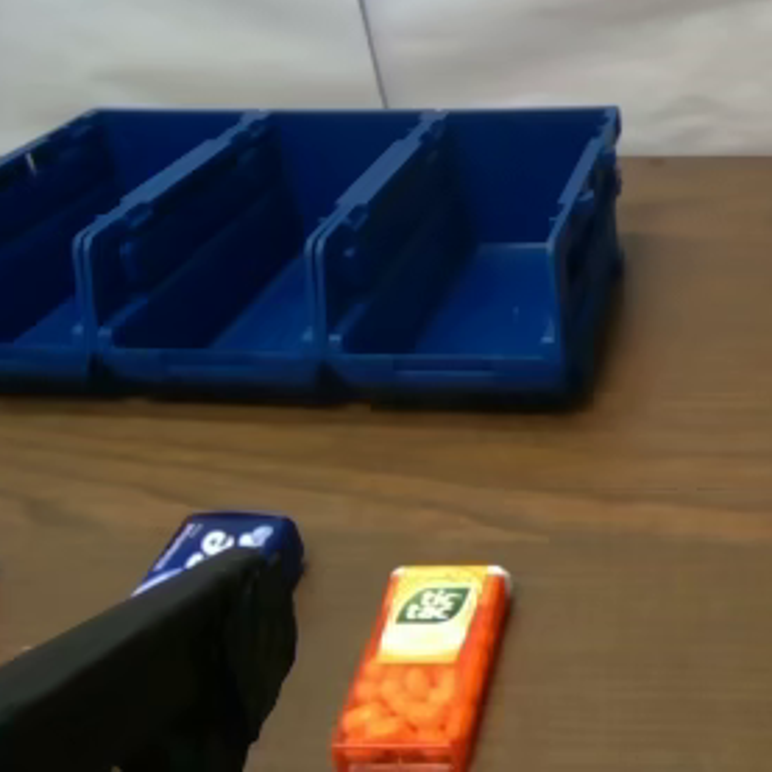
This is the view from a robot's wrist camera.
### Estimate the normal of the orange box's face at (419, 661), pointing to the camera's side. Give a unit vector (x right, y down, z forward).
(-0.21, -0.80, -0.56)

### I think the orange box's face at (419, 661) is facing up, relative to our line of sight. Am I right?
yes

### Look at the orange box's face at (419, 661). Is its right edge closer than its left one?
yes

